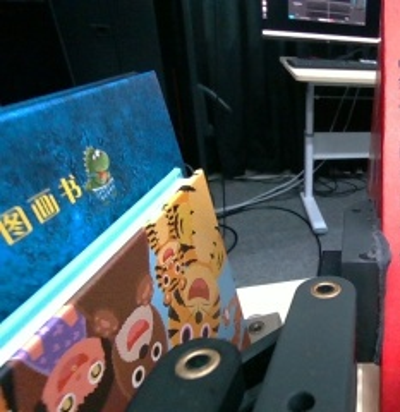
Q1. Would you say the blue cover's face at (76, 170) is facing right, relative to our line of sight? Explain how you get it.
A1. Normal (right, down, forward): (0.91, -0.07, -0.40)
Result: yes

